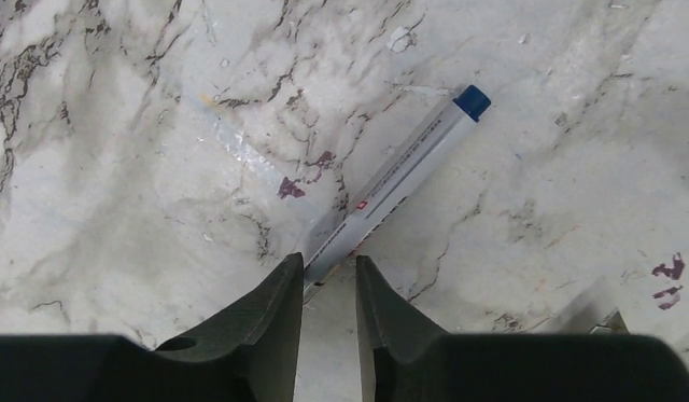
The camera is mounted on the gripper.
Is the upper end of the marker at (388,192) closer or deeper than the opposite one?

closer

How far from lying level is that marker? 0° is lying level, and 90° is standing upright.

1 deg

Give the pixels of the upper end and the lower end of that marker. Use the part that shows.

(479,90) and (301,288)

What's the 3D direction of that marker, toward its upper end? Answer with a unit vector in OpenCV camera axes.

[0.61, -0.72, -0.33]

